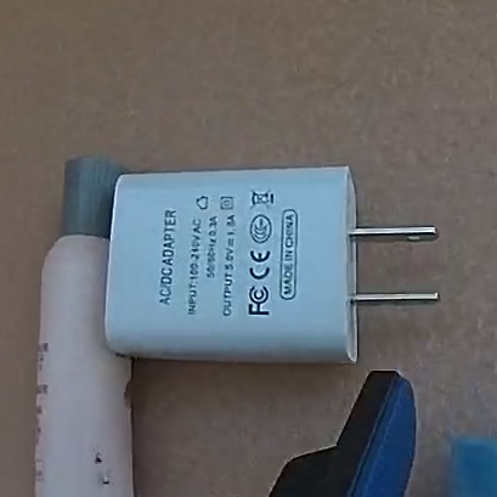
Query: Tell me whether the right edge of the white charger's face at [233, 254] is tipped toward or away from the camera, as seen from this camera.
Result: Toward
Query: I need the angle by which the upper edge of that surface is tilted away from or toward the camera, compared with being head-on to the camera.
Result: Away by 13 degrees
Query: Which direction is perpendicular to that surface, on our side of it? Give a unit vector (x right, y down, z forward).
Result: (-0.21, -0.22, -0.95)
